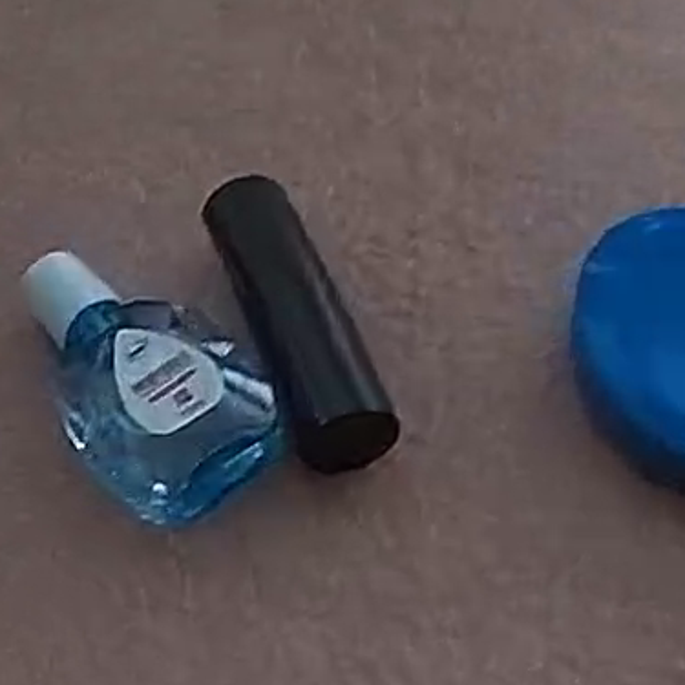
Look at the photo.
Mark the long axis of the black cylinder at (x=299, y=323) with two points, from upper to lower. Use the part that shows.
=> (x=231, y=179) and (x=359, y=471)
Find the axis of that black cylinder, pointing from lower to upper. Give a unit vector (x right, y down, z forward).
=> x=-0.33, y=-0.77, z=0.54
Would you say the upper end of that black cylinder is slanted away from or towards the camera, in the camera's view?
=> away from the camera
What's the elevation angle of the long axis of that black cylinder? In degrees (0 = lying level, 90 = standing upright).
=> 2 degrees
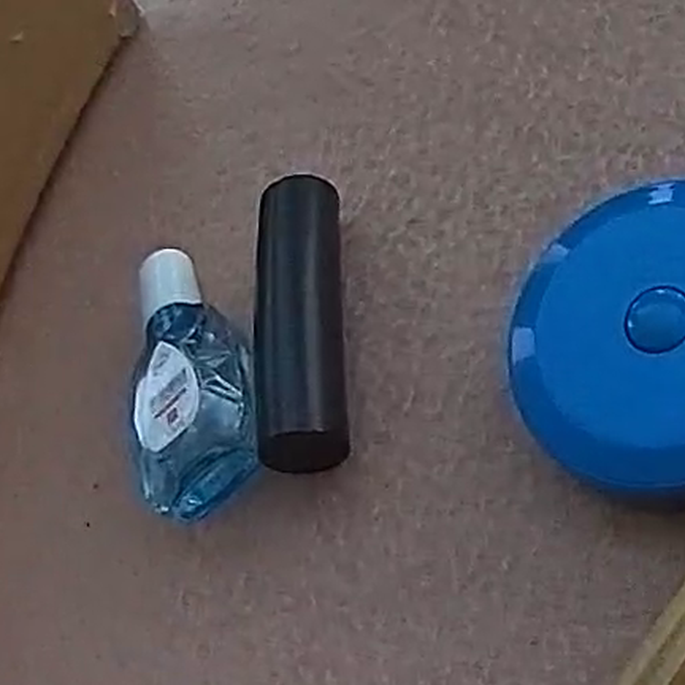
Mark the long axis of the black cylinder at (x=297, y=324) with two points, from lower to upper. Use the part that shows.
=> (x=304, y=475) and (x=301, y=173)
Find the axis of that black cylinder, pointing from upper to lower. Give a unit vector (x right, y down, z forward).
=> x=0.05, y=0.87, z=-0.48
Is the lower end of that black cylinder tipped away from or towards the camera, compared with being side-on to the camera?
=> towards the camera
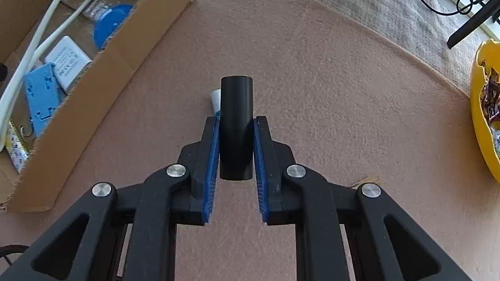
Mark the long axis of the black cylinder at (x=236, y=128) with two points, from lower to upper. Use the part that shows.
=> (x=234, y=180) and (x=237, y=76)
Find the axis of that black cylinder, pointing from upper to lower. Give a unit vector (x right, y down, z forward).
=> x=-0.02, y=0.99, z=0.10
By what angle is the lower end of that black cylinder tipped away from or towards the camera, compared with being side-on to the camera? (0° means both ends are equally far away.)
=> 3 degrees away from the camera
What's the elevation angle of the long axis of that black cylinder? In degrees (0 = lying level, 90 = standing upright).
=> 13 degrees
